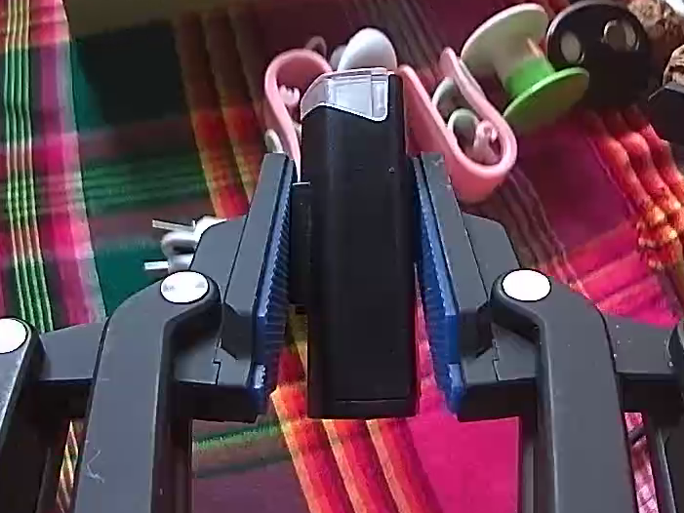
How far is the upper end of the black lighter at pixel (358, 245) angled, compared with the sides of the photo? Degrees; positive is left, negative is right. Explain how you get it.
Ends: upper (355, 70); lower (360, 418)
Result: 1
